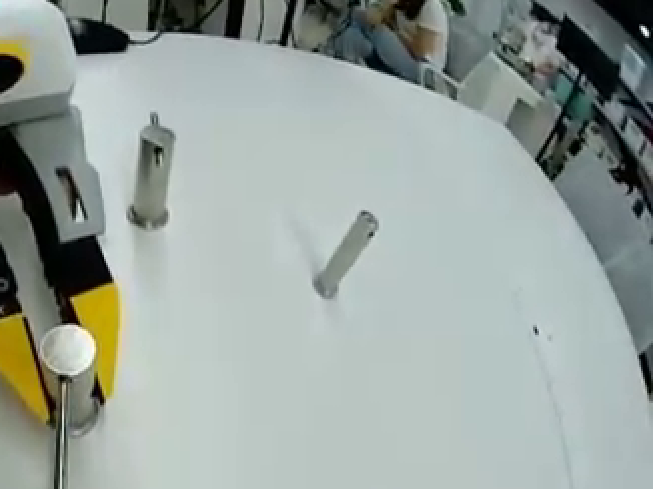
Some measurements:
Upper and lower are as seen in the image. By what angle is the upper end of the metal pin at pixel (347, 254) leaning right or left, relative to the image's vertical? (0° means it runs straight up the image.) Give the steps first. Ends: upper (373, 214); lower (319, 293)
Result: right by 34 degrees
